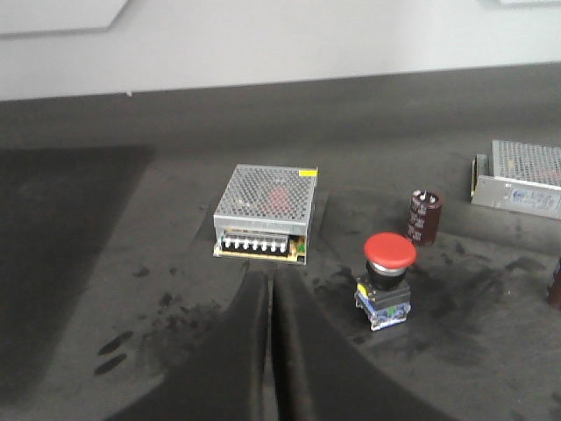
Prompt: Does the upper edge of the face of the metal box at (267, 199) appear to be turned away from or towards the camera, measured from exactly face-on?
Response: away

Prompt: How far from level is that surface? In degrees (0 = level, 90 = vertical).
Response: 1 deg

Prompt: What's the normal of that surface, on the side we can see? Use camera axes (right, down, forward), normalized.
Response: [-0.02, -0.82, -0.58]

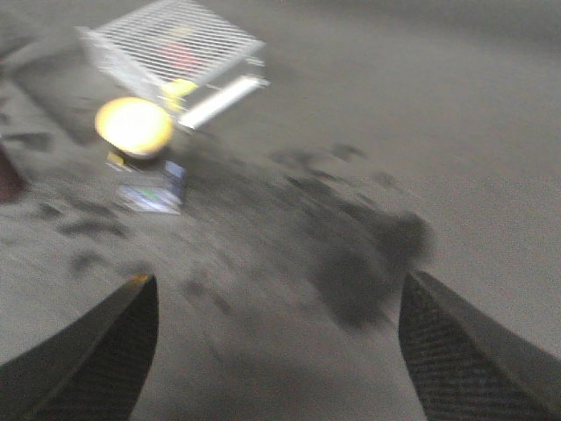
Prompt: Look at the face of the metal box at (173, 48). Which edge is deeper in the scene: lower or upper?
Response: upper

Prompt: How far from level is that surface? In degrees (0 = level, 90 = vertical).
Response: 2 deg

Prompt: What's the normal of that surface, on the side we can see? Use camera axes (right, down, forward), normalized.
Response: [0.06, -0.54, -0.84]

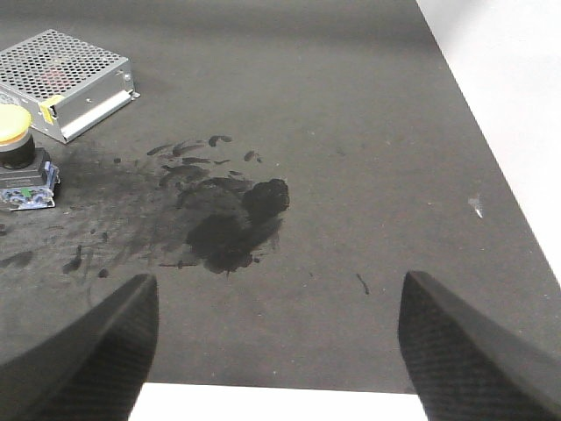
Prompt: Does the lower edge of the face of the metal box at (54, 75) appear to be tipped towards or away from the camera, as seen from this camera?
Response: towards

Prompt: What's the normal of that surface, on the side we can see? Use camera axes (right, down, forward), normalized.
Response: [0.08, -0.66, -0.75]

